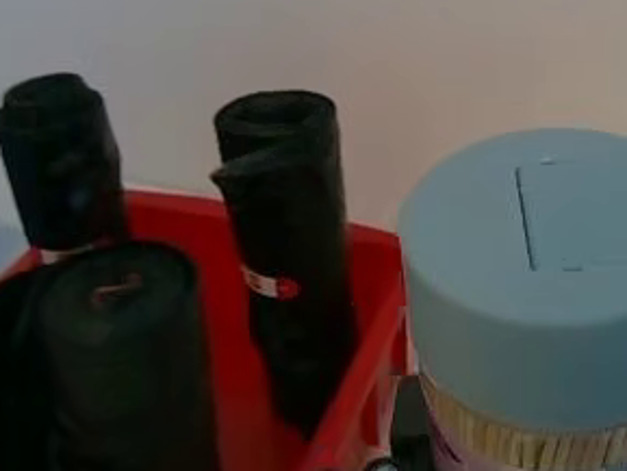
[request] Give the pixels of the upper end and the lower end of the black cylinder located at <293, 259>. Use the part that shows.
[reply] <269, 91> and <319, 432>
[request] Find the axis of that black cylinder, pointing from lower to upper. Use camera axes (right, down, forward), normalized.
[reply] [-0.11, -0.80, -0.59]
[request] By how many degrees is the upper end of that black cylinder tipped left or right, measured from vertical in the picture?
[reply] left by 8°
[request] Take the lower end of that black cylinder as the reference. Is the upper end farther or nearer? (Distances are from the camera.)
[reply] nearer
